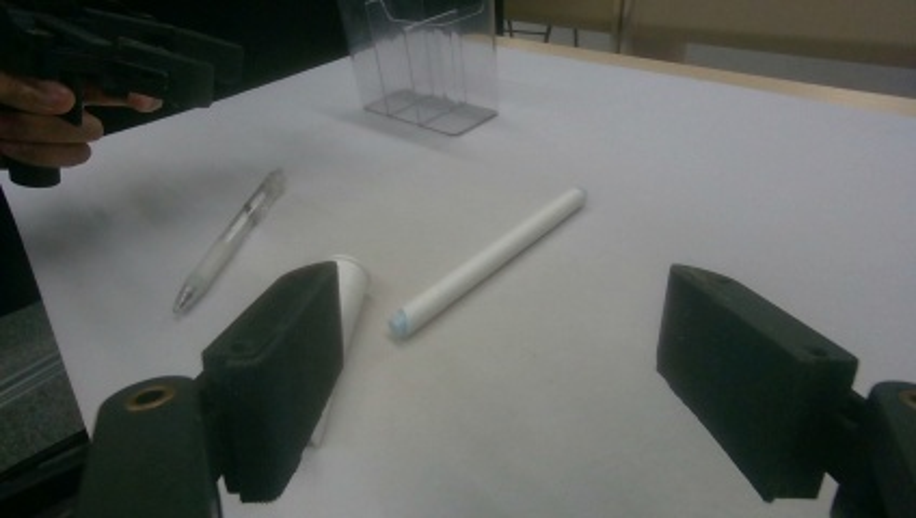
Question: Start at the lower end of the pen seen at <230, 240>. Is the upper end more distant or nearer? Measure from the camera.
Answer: more distant

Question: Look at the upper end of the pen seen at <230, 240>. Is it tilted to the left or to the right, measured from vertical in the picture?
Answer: to the right

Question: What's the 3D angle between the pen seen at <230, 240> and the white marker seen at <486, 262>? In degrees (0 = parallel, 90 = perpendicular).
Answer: 38 deg

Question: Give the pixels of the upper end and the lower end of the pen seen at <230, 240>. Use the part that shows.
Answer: <283, 172> and <174, 313>

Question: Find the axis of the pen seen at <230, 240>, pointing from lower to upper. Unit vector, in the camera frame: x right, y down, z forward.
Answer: (0.14, -0.66, 0.74)

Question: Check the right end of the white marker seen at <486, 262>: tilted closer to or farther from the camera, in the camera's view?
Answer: farther from the camera

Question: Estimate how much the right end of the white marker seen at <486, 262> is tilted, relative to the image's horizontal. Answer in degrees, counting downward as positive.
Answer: -36

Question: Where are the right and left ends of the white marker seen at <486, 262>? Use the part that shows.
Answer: <584, 191> and <390, 331>

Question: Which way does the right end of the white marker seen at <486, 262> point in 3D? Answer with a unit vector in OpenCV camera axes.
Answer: (0.71, -0.49, 0.50)

